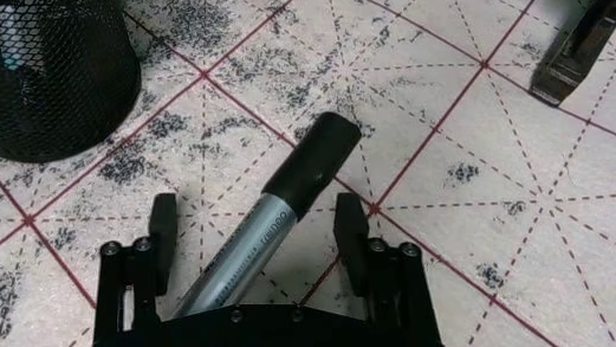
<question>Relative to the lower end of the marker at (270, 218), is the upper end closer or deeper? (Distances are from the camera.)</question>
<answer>Deeper.</answer>
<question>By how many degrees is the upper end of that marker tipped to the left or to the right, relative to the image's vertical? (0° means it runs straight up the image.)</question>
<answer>38° right.</answer>
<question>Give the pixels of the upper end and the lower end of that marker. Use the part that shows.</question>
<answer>(347, 119) and (185, 328)</answer>
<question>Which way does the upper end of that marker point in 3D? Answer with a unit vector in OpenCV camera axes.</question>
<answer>(0.57, -0.73, 0.37)</answer>
